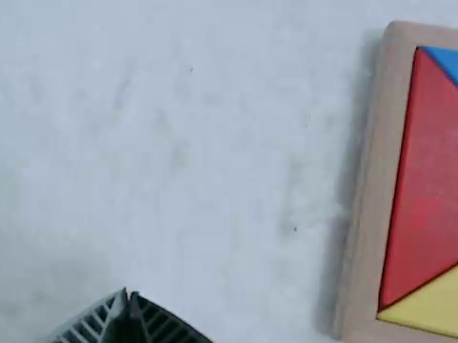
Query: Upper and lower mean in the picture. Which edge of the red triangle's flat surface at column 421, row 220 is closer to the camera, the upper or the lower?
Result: lower
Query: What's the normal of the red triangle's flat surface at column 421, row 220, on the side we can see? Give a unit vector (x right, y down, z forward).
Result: (0.05, -0.36, -0.93)
